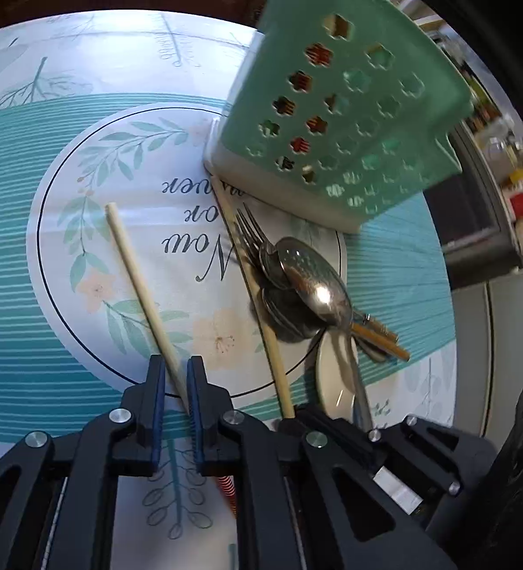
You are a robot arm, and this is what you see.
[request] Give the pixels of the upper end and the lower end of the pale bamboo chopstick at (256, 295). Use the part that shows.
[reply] (211, 175) and (288, 418)
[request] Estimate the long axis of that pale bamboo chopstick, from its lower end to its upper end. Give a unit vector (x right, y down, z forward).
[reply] x=-0.31, y=-0.95, z=0.09
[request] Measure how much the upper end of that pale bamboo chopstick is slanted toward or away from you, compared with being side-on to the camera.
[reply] away from me by 4 degrees
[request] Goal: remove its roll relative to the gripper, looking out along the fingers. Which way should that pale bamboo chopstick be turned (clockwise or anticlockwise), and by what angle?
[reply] turn it clockwise by 18 degrees
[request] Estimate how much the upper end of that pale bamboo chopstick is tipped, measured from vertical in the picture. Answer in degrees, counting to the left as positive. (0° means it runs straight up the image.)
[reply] 18
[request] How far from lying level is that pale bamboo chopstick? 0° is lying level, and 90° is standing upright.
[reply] 1 degree
